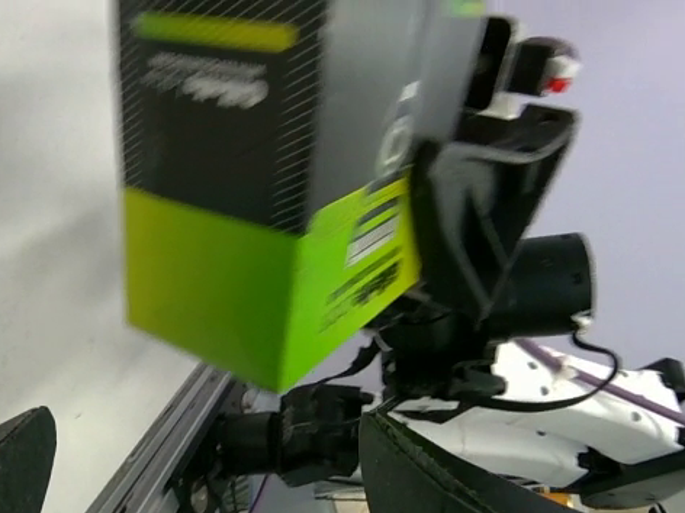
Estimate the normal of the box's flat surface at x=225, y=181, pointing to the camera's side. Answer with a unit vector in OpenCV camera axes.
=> [-0.31, 0.33, -0.89]
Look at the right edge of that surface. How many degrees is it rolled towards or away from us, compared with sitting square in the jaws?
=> towards us by 27°
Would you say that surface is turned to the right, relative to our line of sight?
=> no
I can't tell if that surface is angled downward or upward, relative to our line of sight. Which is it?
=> downward
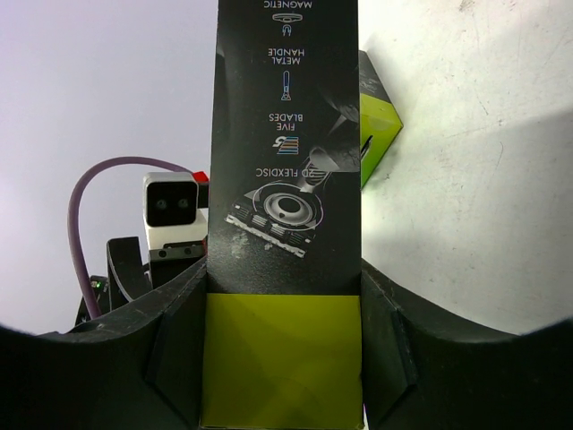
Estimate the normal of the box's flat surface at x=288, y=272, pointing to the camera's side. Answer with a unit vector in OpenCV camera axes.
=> [-0.02, -0.15, -0.99]
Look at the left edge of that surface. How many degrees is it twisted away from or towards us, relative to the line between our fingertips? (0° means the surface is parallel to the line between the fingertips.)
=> away from us by 2°
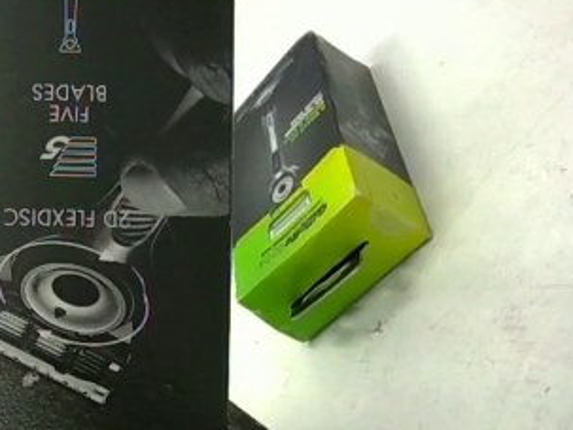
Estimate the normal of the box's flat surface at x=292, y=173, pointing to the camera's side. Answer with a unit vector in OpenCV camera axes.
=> [-0.75, -0.44, -0.49]
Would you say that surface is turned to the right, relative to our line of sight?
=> no
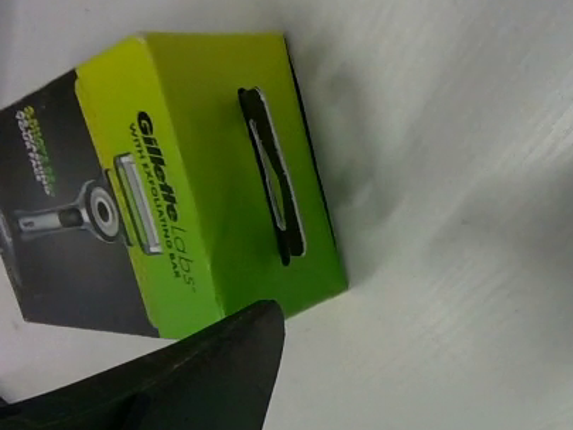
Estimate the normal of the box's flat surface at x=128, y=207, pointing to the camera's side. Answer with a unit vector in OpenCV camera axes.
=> [-0.75, 0.24, -0.62]
